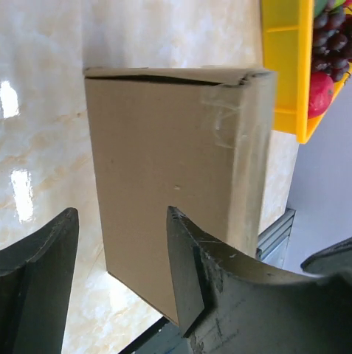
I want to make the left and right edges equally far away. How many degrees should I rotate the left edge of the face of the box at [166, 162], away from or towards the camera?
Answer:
turn it towards the camera by 44 deg
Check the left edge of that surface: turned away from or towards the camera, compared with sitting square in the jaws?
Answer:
away
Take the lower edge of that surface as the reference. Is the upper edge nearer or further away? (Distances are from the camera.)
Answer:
nearer
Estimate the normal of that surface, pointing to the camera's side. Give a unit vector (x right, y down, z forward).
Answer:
(-0.65, 0.31, -0.70)
